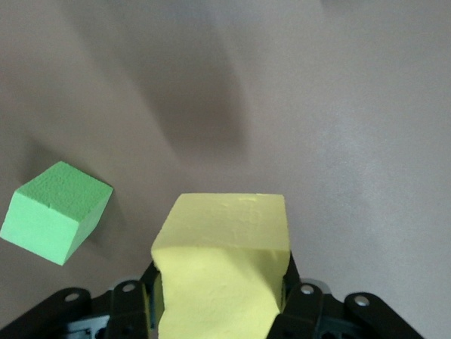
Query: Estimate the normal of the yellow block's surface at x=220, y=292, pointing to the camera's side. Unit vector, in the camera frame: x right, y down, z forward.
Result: [-0.10, 0.28, -0.96]
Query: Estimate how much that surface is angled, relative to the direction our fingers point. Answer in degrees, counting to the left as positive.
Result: 2
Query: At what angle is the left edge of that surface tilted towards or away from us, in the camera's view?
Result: away by 8°
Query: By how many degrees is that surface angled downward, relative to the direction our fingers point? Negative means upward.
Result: 9
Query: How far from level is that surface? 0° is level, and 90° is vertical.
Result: 10°
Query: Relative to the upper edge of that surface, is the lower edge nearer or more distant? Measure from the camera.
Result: more distant
